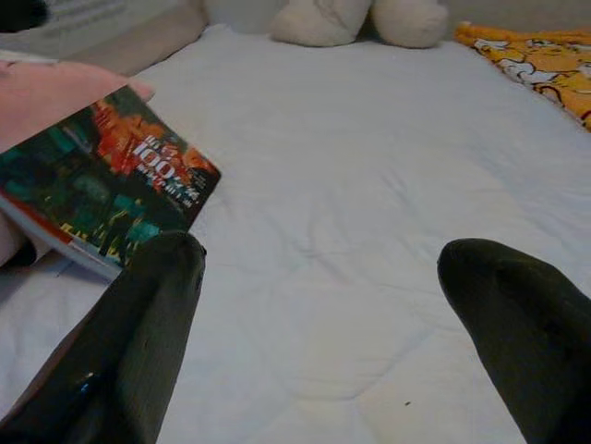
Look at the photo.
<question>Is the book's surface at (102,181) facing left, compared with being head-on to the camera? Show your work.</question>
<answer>Normal (right, down, forward): (0.68, -0.53, -0.51)
Result: no</answer>
